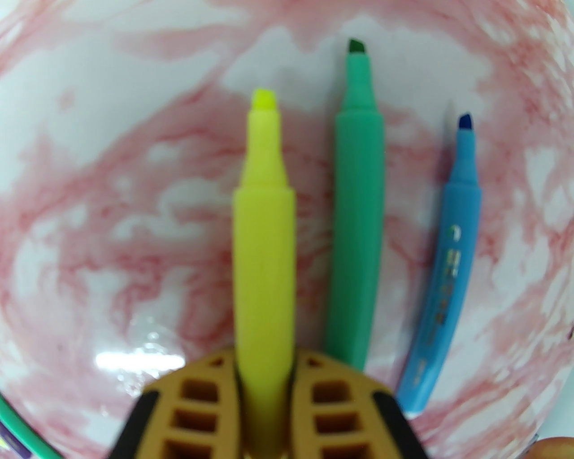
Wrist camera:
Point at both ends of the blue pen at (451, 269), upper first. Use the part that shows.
(465, 113) and (401, 417)
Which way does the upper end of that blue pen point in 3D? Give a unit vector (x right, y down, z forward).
(0.10, -0.99, -0.14)
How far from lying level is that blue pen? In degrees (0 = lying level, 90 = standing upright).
1 deg
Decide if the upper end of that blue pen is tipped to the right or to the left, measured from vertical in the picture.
to the right
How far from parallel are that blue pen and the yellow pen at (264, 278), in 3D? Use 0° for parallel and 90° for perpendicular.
11 deg
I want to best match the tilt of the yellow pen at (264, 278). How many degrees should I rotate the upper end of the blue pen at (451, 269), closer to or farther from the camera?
turn it 4 deg farther from the camera
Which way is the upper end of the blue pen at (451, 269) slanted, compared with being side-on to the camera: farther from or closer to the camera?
closer to the camera
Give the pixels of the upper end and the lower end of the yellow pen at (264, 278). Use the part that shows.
(264, 89) and (265, 458)
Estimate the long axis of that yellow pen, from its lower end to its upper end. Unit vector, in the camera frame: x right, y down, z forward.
(-0.01, -1.00, 0.02)
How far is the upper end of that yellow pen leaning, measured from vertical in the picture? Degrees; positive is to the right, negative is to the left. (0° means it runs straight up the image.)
0
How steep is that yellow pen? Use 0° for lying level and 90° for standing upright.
11 deg
